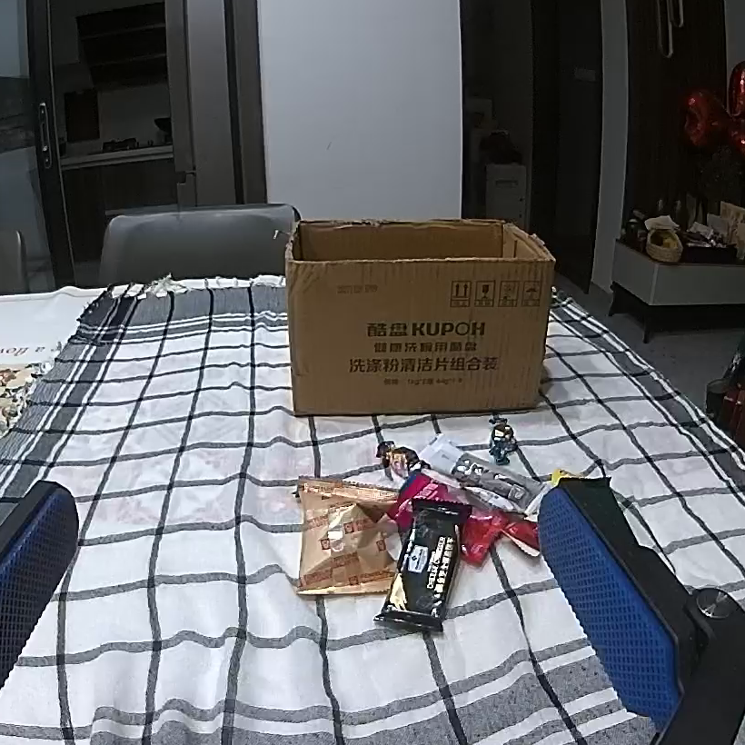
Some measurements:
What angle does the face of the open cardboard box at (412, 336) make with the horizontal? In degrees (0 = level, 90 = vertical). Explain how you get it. Normal (right, down, forward): x=0.05, y=0.50, z=-0.87
Up: x=0.00, y=-0.89, z=-0.46
Result: 88 deg.
